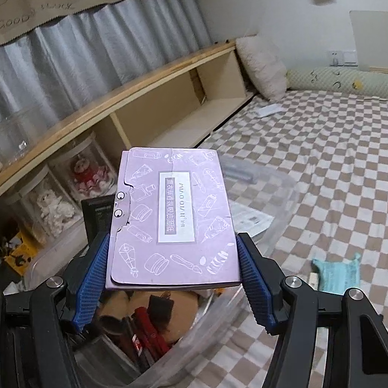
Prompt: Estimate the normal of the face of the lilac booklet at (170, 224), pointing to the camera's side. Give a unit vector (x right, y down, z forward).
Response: x=0.06, y=-0.58, z=-0.82

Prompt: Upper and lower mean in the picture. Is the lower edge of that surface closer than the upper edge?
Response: yes

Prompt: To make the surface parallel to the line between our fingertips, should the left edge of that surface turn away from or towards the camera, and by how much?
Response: turn it towards the camera by 1 degree

